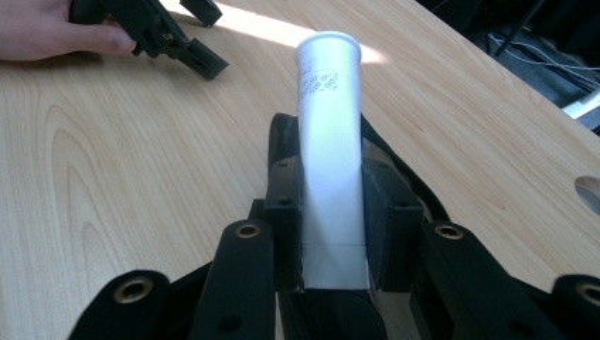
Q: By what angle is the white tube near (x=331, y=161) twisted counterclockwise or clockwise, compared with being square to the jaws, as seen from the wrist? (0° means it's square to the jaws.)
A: 0 degrees
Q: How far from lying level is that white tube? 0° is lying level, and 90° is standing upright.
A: 17 degrees
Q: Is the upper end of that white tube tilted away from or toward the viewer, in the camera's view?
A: away
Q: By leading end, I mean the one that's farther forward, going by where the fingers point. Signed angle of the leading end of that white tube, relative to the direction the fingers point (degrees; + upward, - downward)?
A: 54
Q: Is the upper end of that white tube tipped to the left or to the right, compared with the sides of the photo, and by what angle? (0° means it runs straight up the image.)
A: 2 degrees left
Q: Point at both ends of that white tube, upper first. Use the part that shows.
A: (x=327, y=31) and (x=335, y=288)
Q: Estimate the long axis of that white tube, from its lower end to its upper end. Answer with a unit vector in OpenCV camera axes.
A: (0.00, -0.95, 0.30)
